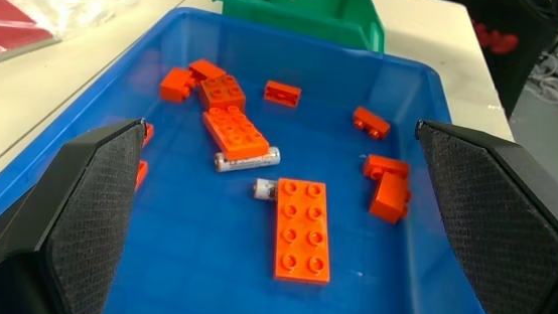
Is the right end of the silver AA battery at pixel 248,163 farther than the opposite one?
yes

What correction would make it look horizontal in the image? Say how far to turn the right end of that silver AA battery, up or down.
turn it 9 degrees down

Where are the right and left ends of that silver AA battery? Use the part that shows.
280,158 and 216,168

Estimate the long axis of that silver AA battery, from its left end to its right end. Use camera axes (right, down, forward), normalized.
x=0.91, y=-0.14, z=0.40

